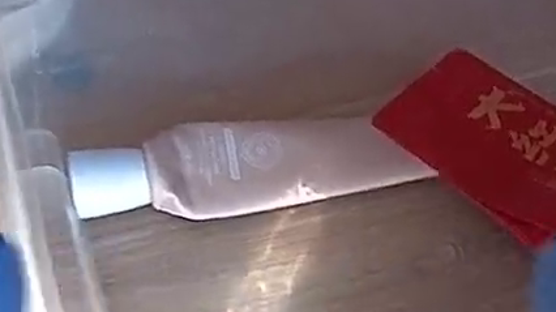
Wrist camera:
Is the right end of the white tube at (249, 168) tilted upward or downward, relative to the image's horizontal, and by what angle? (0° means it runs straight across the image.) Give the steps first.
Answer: Ends: right (429, 146); left (69, 185)
Result: 6° upward
